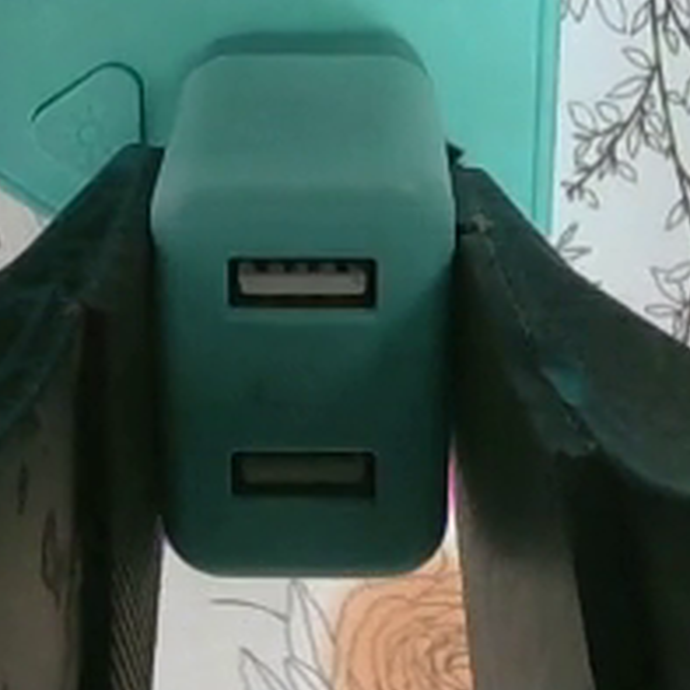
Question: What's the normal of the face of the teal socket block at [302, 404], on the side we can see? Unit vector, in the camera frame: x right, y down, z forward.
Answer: x=-0.01, y=0.44, z=-0.90

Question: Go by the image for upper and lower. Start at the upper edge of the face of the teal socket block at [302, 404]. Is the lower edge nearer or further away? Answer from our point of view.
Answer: further away

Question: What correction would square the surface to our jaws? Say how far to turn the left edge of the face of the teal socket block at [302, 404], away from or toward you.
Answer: turn it 1° toward me

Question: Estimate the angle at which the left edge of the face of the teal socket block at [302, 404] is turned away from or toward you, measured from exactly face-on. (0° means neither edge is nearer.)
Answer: 2° away

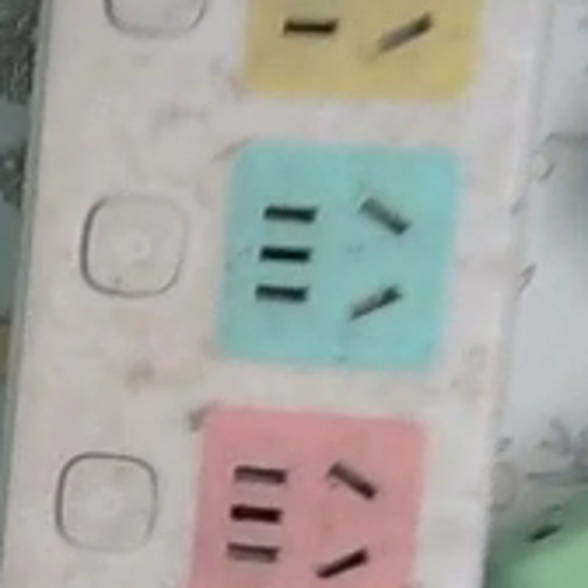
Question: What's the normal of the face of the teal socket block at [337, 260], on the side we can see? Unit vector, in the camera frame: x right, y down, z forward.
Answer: x=0.14, y=-0.09, z=-0.99

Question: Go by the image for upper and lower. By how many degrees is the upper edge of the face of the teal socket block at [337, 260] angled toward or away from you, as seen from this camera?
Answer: 6° away

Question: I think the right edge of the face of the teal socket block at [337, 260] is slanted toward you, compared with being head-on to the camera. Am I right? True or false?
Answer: false

